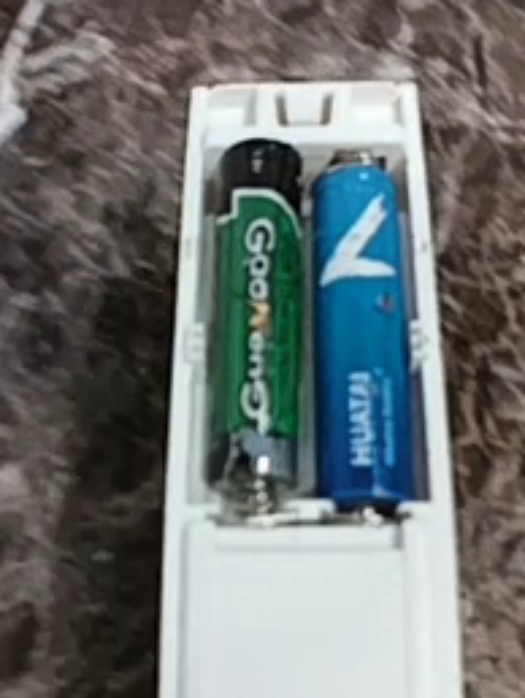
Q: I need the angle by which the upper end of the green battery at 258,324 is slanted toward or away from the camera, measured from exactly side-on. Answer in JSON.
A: {"direction": "away", "degrees": 30}
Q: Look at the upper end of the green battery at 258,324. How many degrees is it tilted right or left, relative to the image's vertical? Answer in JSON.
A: {"direction": "right", "degrees": 2}
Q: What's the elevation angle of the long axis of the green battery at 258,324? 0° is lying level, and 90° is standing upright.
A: 3°.
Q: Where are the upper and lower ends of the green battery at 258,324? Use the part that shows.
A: 264,139 and 254,510
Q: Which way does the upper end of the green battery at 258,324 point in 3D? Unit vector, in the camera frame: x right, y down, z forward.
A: [0.02, -0.89, 0.46]
